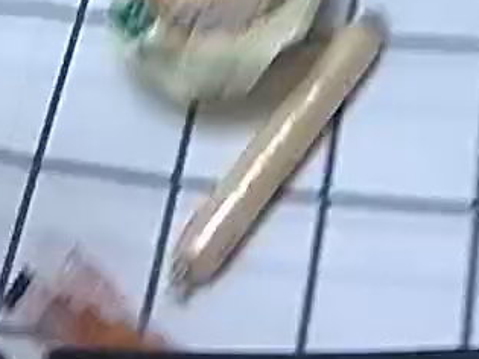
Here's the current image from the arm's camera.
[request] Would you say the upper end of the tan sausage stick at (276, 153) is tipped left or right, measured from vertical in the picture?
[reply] right
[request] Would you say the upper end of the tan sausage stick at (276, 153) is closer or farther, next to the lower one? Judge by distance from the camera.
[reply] farther
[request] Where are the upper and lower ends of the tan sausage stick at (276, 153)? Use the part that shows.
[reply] (377, 15) and (172, 289)
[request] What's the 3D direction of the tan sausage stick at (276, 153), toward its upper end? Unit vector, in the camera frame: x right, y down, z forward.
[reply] x=0.58, y=-0.78, z=0.23
